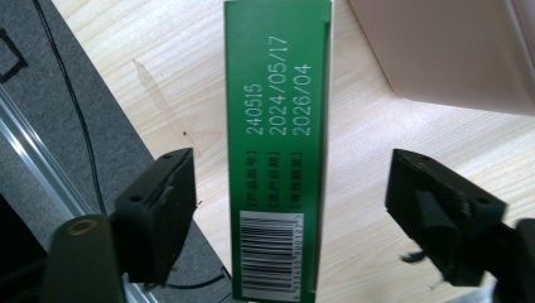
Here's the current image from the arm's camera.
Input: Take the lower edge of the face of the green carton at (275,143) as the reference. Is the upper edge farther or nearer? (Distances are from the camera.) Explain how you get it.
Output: Normal (right, down, forward): [-0.08, 0.24, -0.97]
Result: Nearer.
